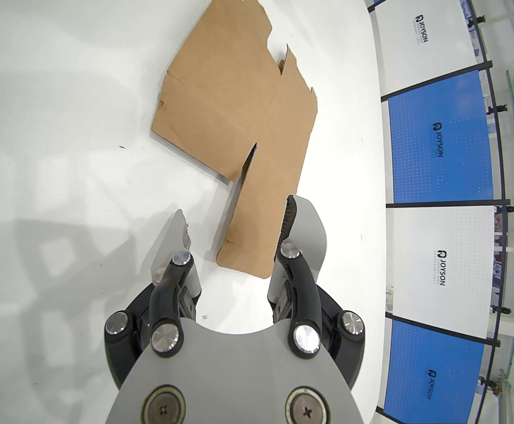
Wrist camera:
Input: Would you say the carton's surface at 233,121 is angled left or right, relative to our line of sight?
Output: Right.
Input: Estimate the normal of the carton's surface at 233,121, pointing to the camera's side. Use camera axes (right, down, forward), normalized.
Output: (0.66, 0.04, -0.75)
